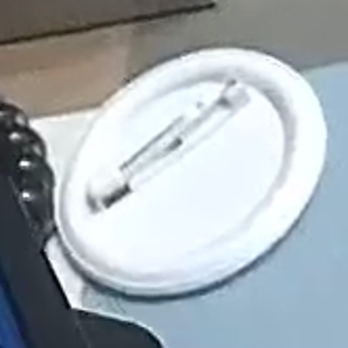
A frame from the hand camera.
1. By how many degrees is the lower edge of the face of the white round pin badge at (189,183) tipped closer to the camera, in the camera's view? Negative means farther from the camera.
36
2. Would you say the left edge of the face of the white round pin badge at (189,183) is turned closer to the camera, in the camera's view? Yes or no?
no
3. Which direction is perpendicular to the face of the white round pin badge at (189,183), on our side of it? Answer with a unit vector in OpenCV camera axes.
x=-0.37, y=-0.56, z=-0.75
